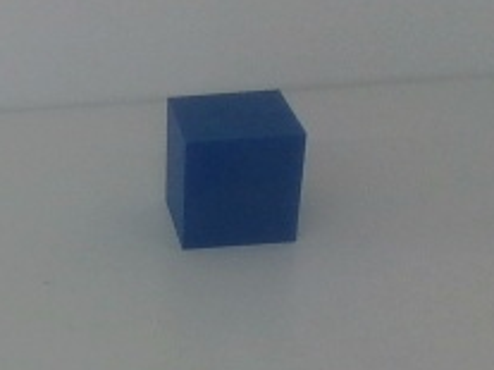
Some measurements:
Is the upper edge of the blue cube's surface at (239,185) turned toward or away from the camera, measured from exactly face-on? toward the camera
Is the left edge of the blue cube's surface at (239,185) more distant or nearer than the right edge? nearer
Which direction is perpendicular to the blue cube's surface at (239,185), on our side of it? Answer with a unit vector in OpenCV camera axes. x=0.19, y=0.56, z=-0.81
